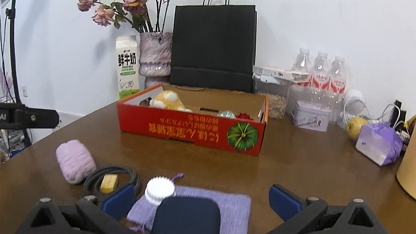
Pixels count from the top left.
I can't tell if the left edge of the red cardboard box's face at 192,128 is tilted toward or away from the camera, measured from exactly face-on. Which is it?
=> away
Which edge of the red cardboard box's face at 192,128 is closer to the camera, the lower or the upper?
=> upper
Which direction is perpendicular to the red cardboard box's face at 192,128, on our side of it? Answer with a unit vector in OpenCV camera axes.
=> (-0.27, 0.36, -0.89)
